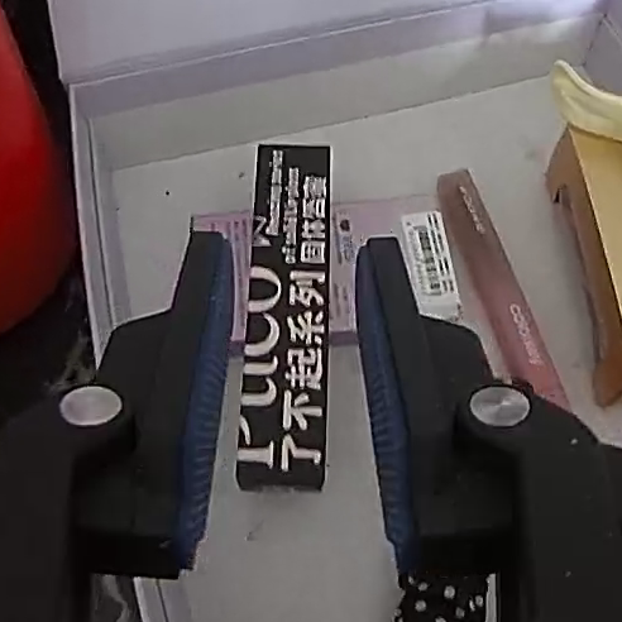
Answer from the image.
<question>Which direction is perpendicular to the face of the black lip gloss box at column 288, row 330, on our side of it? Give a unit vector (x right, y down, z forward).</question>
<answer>[0.00, -0.36, -0.93]</answer>
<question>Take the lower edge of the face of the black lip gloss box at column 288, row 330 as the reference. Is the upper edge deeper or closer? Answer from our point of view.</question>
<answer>Deeper.</answer>
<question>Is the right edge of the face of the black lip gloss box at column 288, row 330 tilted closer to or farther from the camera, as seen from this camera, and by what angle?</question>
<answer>Closer to the camera by 1 degree.</answer>
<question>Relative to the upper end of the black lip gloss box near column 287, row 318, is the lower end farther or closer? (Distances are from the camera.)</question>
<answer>Closer.</answer>
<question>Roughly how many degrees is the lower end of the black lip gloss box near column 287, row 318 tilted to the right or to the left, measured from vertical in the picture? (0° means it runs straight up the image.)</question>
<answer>To the left by 2 degrees.</answer>
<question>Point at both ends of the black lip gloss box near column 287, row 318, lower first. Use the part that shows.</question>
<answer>column 282, row 490 and column 293, row 145</answer>
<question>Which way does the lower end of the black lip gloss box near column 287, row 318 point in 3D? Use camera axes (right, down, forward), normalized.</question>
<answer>[-0.01, 0.93, -0.36]</answer>
